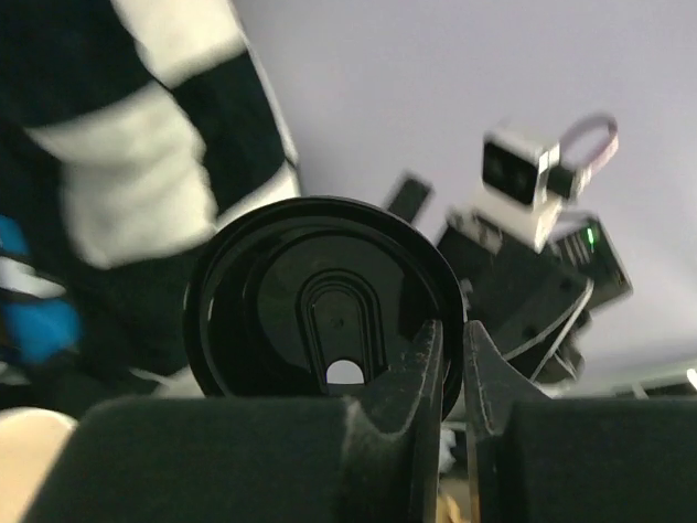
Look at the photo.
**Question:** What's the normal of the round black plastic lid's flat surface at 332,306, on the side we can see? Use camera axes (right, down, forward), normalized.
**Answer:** x=-0.22, y=0.28, z=-0.94

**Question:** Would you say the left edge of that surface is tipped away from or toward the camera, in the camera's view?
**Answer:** Away.

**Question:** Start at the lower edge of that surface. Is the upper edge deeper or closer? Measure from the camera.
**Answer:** Closer.

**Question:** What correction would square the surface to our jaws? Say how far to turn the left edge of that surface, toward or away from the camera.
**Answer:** 0°.

